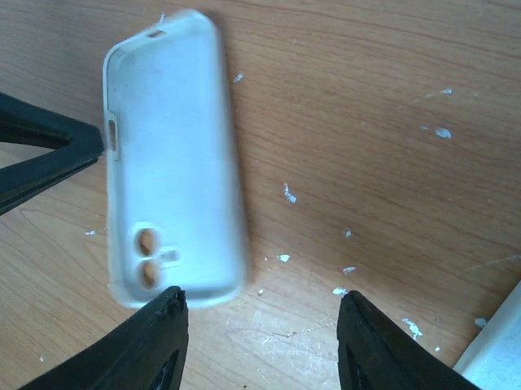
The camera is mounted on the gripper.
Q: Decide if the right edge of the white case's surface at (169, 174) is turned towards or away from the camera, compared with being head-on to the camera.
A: Towards
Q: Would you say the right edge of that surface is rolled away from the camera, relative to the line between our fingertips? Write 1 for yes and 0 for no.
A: 0
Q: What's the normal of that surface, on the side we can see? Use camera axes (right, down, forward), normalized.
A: [-0.35, -0.02, -0.94]
